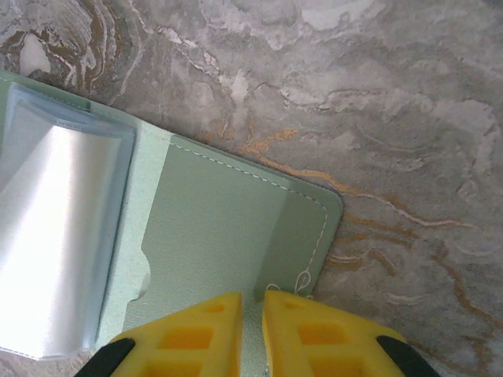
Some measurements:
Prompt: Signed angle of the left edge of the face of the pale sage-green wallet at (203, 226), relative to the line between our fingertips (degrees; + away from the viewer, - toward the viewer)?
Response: 20

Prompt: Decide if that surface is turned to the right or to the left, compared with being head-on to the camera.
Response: to the left

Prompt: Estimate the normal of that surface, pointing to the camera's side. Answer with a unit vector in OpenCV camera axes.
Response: (-0.36, 0.06, -0.93)

